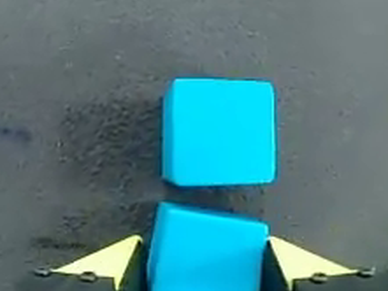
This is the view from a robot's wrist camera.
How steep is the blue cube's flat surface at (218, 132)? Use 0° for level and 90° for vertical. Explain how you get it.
Normal (right, down, forward): [0.18, -0.05, -0.98]
Up: [0.19, -0.05, -0.98]
Result: 1 degree
